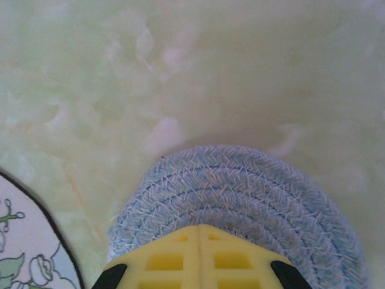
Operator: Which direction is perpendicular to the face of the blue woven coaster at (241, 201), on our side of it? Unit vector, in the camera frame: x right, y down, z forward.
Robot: x=-0.23, y=-0.02, z=-0.97
